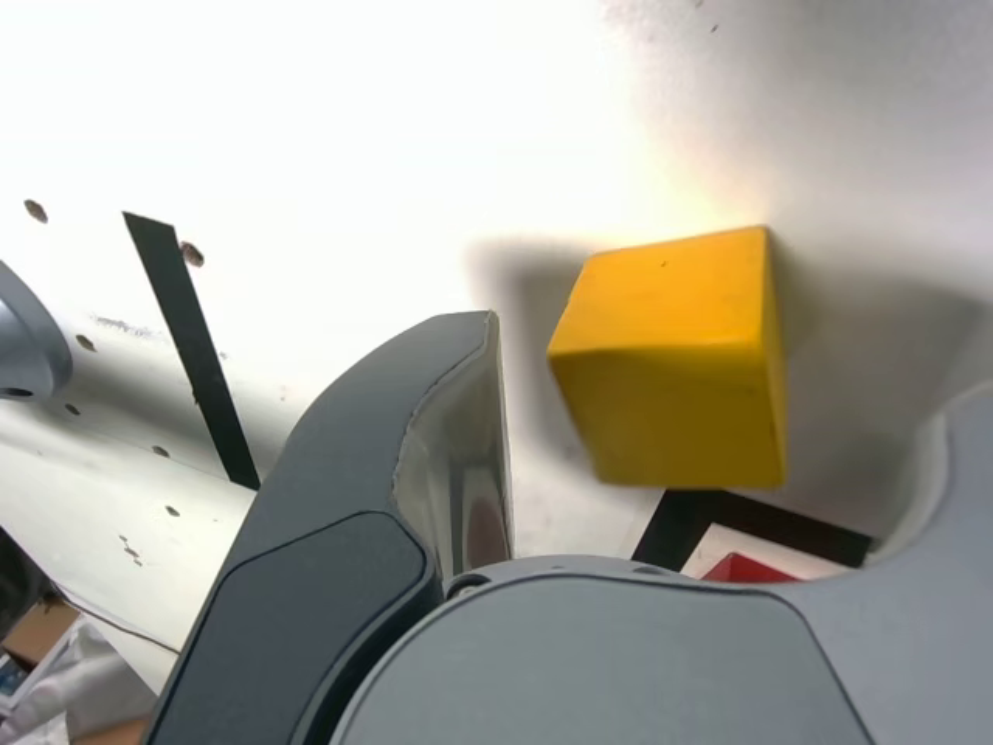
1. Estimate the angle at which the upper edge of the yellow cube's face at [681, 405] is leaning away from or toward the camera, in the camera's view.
toward by 42 deg
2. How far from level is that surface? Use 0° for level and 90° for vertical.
2 deg
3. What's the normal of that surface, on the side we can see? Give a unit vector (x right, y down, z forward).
(-0.30, 0.63, -0.71)
